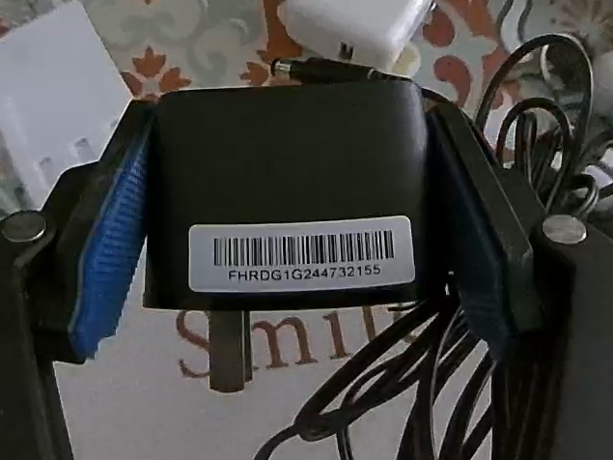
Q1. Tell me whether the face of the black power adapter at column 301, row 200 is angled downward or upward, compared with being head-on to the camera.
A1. upward

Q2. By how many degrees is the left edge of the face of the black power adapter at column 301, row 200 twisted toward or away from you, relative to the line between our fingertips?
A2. away from me by 5 deg

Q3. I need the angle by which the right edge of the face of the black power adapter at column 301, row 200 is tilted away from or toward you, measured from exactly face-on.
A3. toward me by 4 deg

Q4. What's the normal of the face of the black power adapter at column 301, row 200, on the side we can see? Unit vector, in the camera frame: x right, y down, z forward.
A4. (-0.05, -0.21, -0.98)

